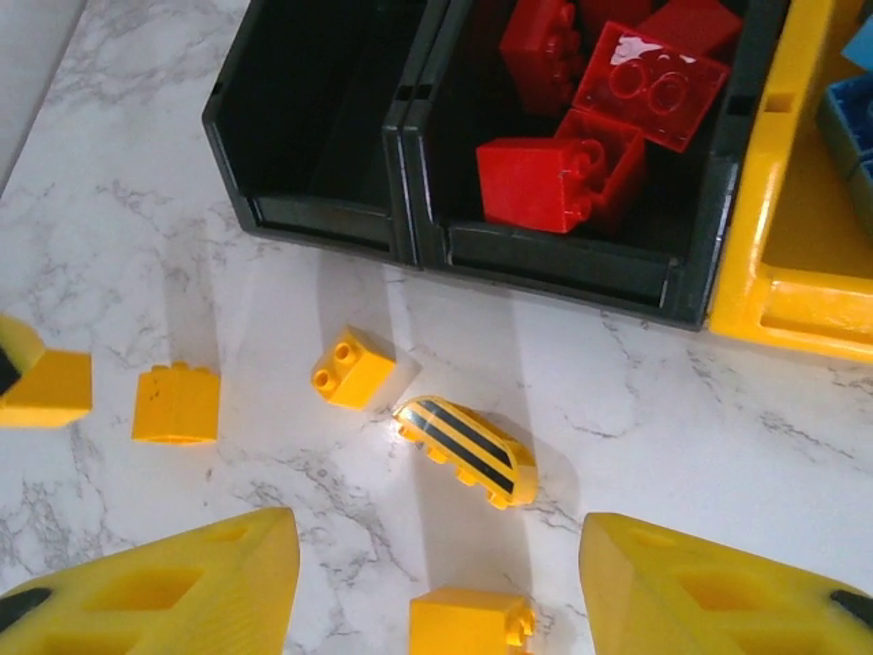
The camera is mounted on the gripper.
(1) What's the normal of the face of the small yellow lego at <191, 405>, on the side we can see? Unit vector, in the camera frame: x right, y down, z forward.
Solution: x=0.89, y=-0.12, z=-0.43
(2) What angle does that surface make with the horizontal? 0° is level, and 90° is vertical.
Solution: 87 degrees
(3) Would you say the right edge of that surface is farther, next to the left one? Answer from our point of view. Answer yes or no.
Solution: yes
